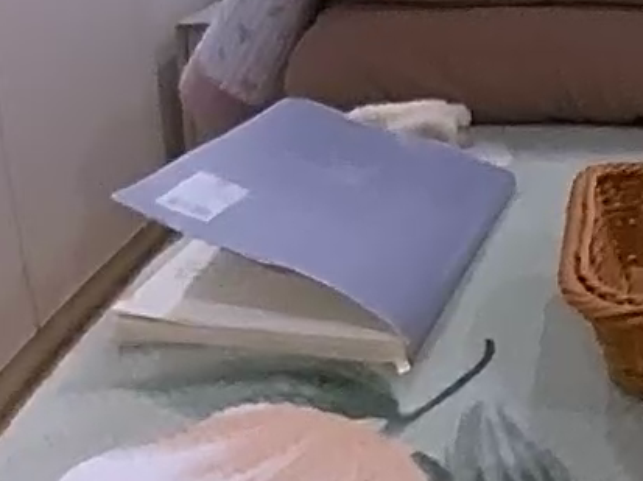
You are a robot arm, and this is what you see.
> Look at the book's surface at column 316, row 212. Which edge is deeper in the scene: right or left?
The right edge
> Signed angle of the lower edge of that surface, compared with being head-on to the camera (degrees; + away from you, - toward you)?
-65
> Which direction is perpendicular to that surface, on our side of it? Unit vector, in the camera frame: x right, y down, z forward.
x=0.20, y=-0.88, z=-0.43
